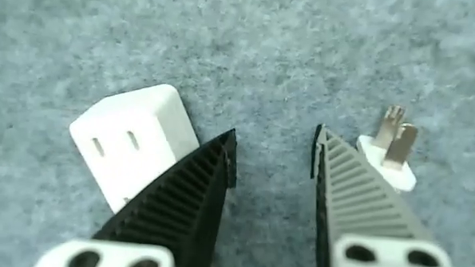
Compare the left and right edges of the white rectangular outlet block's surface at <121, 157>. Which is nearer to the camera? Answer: right
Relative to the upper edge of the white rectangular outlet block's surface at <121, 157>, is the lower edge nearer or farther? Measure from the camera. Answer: farther
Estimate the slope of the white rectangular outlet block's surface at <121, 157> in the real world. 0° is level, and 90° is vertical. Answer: 5°
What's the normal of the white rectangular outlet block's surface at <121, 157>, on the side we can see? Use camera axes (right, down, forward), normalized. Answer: (-0.14, 0.45, -0.88)
